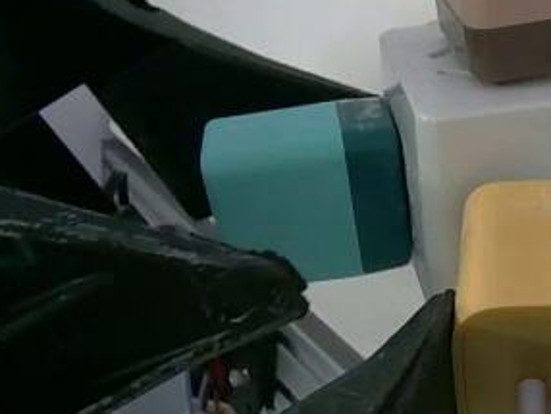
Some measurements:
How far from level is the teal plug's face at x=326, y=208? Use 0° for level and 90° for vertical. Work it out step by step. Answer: Normal (right, down, forward): [-0.12, 0.34, -0.93]
Up: [-0.92, 0.06, -0.38]
Result: 61 deg.
